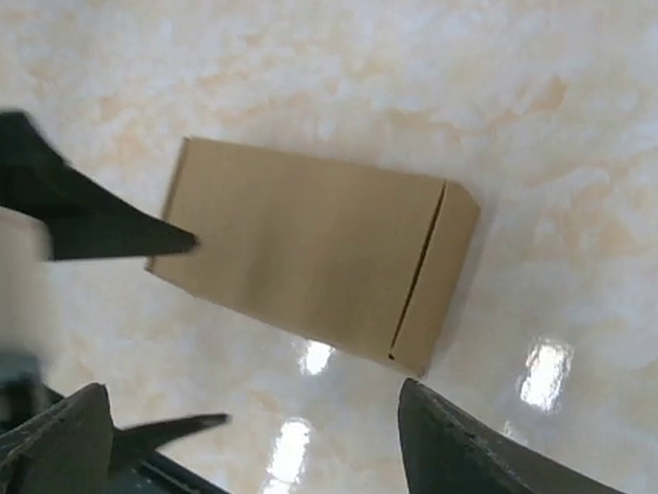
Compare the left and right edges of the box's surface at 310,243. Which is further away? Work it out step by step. Normal (right, down, forward): [-0.47, -0.19, -0.86]
Result: left
